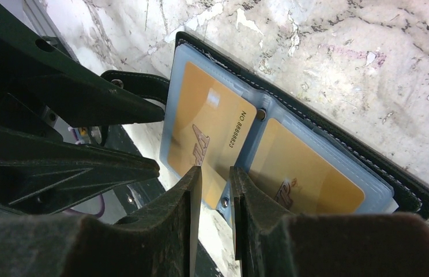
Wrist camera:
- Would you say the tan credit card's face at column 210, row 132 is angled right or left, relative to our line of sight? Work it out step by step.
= Normal (right, down, forward): x=-0.70, y=0.28, z=-0.66
Result: Left.
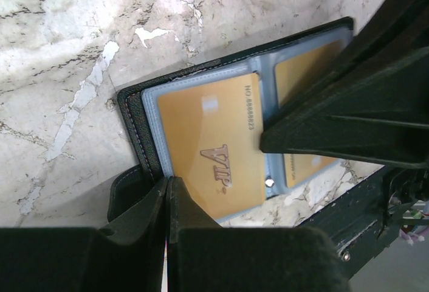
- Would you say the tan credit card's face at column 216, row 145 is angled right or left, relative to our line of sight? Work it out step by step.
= Normal (right, down, forward): x=0.40, y=0.31, z=-0.86
Result: Right.
